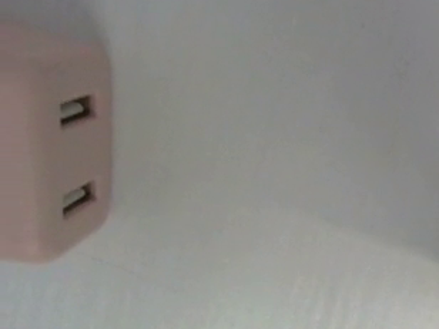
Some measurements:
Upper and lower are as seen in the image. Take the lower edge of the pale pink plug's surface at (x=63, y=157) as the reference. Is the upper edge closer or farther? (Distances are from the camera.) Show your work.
Normal (right, down, forward): (0.93, 0.17, -0.31)
Result: Closer

